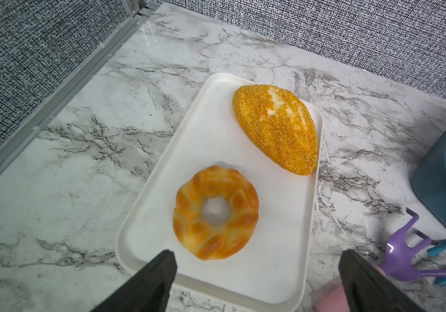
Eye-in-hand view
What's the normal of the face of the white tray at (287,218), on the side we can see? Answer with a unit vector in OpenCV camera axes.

(0.01, -0.44, -0.90)

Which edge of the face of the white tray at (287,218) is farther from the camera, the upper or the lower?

Upper

